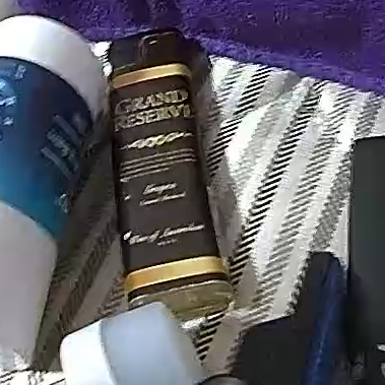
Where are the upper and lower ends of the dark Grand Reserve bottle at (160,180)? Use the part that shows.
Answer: (148,32) and (181,327)
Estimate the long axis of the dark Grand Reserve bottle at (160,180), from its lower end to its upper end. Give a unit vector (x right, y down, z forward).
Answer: x=-0.12, y=-0.82, z=0.55
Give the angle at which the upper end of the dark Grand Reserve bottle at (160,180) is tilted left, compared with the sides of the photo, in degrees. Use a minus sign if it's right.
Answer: 6
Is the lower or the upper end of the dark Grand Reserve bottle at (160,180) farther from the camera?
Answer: the upper end
